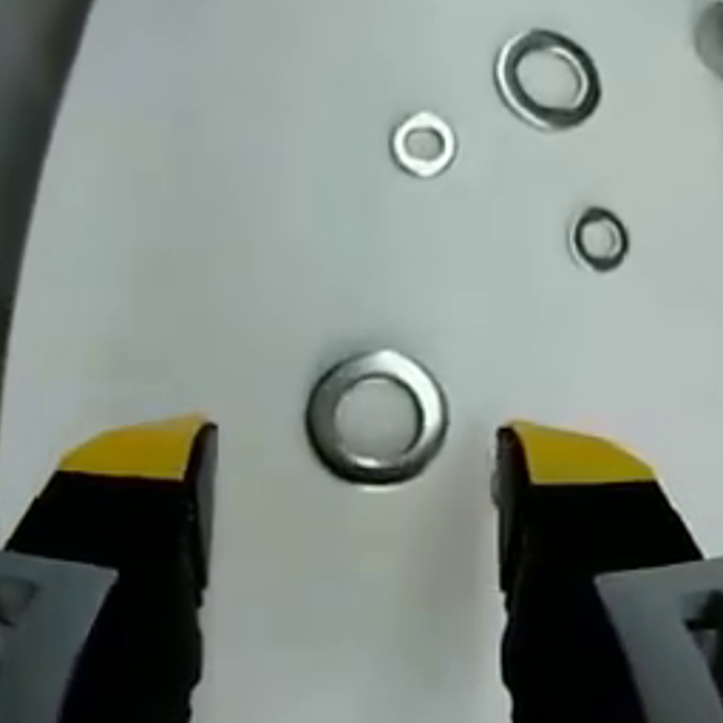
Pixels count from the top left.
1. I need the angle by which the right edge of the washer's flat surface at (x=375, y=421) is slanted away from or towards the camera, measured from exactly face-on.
3° away.
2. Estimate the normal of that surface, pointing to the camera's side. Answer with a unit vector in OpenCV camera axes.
x=0.03, y=-0.07, z=-1.00
